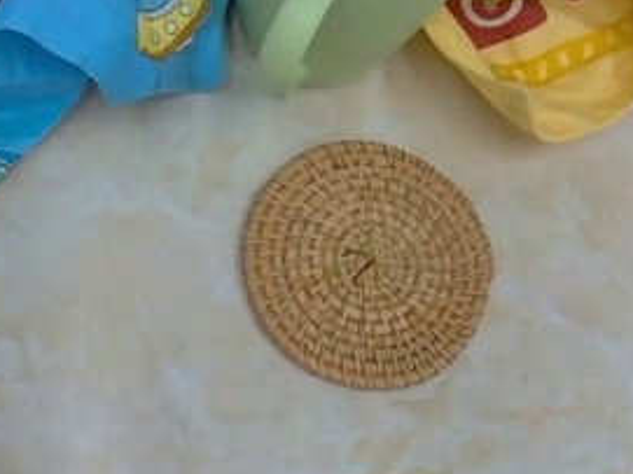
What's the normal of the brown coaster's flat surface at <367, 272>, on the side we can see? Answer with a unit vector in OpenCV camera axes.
[0.31, -0.38, -0.87]
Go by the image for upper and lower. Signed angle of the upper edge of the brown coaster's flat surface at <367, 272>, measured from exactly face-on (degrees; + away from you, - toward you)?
22
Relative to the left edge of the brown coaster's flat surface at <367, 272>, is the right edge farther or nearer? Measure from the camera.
Farther.
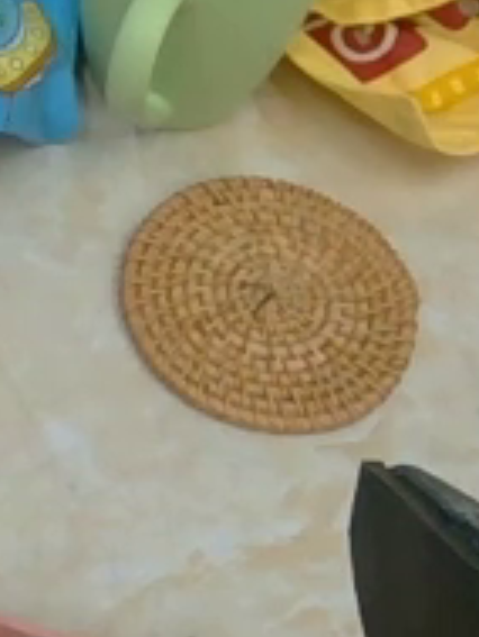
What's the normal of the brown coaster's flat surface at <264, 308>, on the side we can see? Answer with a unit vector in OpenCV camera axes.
[0.25, -0.53, -0.81]
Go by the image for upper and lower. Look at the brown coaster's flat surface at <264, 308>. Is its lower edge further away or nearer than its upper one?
Nearer.
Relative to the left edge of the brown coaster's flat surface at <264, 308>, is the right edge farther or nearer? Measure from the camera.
Farther.
